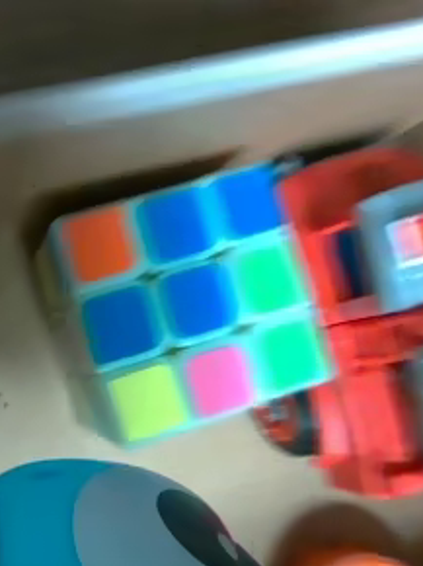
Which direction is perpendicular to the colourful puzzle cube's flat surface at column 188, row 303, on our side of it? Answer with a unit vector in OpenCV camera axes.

[0.35, -0.14, -0.93]

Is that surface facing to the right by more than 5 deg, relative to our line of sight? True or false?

true

